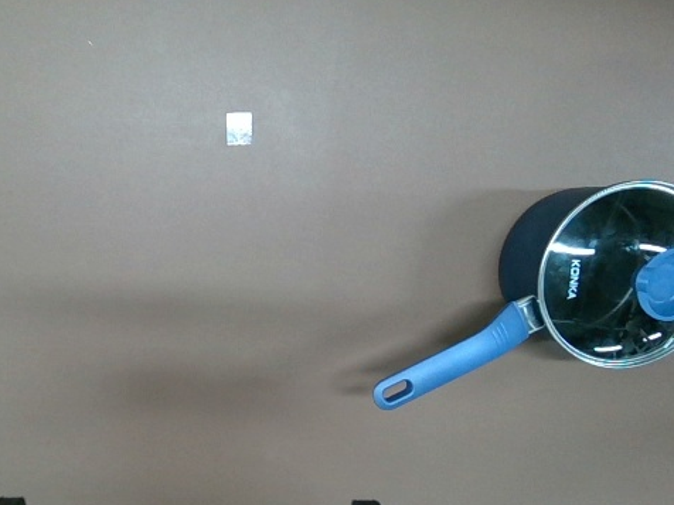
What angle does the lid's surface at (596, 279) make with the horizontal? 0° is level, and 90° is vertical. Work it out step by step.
Normal (right, down, forward): (0.18, 0.11, -0.98)
Up: (0.22, 0.09, -0.97)
Result: 2 degrees
